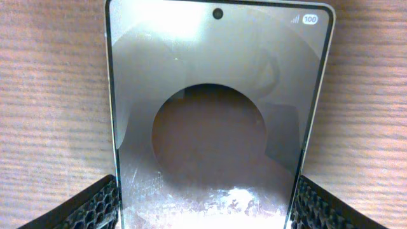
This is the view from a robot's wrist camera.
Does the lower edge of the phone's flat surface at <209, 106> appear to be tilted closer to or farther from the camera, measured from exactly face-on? farther
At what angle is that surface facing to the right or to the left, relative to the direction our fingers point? left by 1°
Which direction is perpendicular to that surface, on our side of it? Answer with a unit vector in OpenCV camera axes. [-0.02, 0.26, -0.96]
